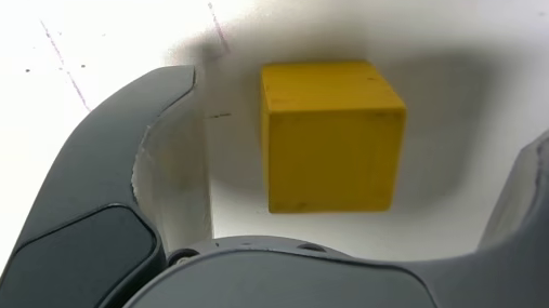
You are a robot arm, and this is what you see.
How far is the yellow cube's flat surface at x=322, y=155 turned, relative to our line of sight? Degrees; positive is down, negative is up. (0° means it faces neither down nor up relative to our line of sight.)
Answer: 30
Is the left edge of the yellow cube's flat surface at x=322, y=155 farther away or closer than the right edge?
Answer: closer
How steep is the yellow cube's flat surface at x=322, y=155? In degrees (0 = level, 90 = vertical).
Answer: 6°
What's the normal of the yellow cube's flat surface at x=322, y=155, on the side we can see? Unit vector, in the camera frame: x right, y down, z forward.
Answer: x=0.10, y=0.49, z=-0.87
